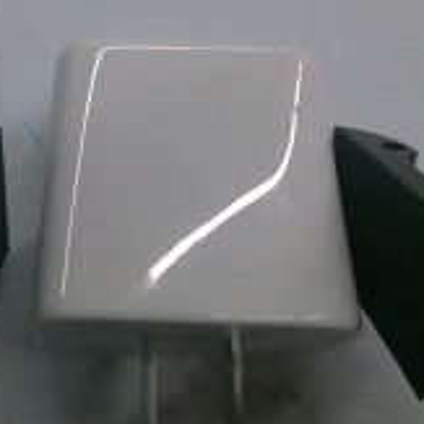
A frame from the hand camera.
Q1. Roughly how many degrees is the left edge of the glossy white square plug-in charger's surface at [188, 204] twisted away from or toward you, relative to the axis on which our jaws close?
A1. toward by 4 degrees

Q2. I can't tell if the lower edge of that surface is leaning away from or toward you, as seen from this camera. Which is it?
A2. toward

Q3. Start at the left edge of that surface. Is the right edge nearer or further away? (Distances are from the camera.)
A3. further away

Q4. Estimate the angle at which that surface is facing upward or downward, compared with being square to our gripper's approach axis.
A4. up by 42 degrees

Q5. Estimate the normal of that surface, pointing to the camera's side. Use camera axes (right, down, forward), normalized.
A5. (0.22, -0.33, -0.92)

